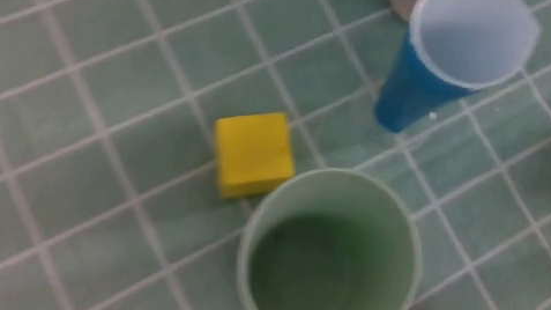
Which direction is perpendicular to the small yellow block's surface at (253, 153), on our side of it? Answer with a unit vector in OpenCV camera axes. [0.07, -0.27, -0.96]
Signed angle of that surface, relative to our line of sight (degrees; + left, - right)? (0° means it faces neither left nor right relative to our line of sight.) -3
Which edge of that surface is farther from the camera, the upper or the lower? upper
